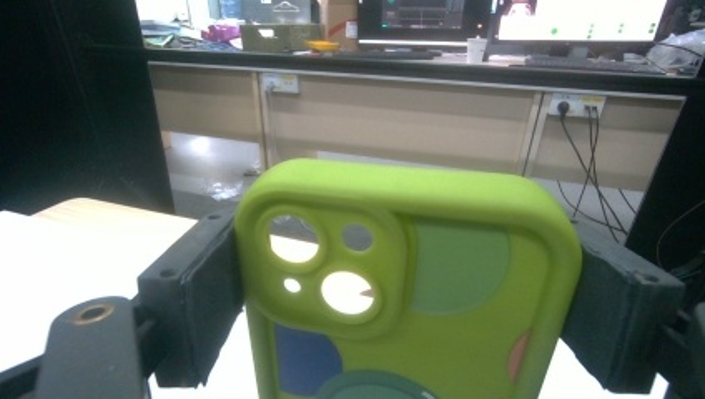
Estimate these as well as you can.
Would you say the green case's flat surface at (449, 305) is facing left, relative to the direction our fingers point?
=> Yes
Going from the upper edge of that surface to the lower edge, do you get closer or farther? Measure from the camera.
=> Farther
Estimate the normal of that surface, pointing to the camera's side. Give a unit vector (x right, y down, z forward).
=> x=-0.15, y=0.28, z=-0.95
